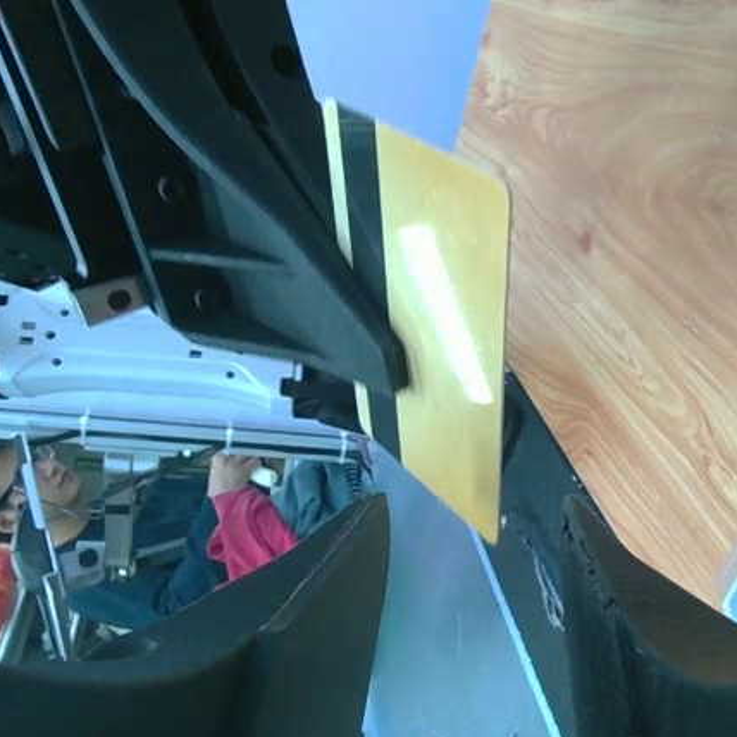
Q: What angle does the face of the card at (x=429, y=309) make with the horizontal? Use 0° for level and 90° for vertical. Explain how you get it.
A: Normal (right, down, forward): [-0.80, 0.38, -0.46]
Up: [-0.97, -0.12, -0.20]
Result: 35°.
